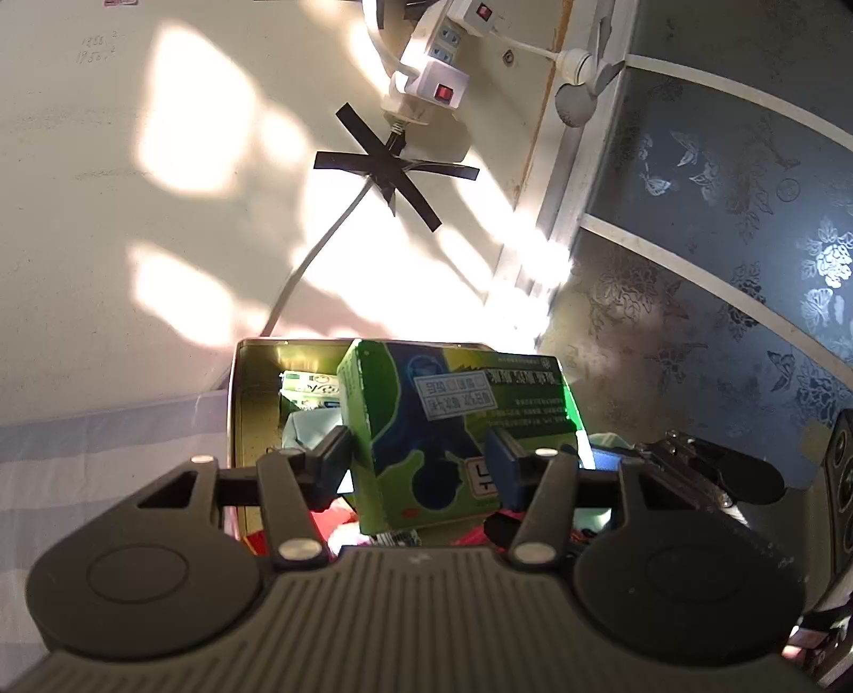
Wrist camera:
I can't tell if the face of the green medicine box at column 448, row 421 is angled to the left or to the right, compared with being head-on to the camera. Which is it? Right.
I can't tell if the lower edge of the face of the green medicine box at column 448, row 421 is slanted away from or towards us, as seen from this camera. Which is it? Towards.
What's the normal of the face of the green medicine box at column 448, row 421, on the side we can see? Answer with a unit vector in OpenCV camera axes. [0.44, -0.52, -0.73]
